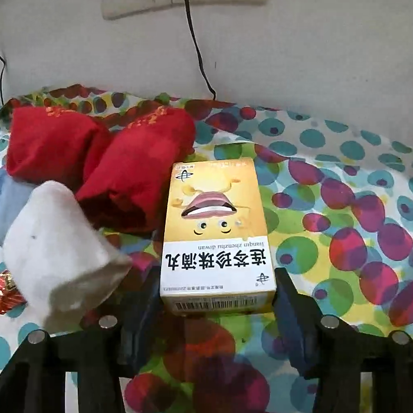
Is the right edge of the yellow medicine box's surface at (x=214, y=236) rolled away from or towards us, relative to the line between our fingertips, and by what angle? 3 degrees towards us
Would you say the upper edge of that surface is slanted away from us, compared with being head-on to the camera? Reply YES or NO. YES
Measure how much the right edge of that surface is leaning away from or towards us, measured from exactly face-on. 3 degrees towards us
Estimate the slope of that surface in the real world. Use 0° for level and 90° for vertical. 2 degrees
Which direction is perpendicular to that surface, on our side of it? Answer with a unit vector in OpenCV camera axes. [-0.07, -0.64, -0.76]
